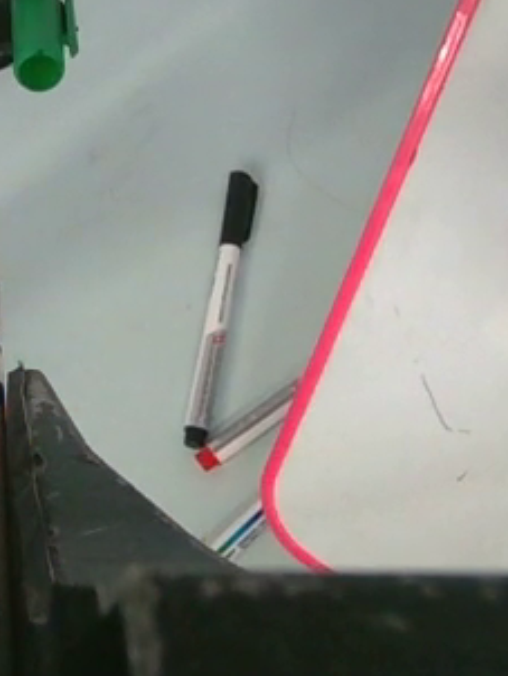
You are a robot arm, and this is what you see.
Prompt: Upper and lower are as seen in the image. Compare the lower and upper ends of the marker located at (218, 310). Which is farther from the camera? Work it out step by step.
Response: Ends: lower (189, 447); upper (247, 172)
Axis, upper to lower (right, down, forward): (-0.17, 0.90, -0.41)
Result: Upper.

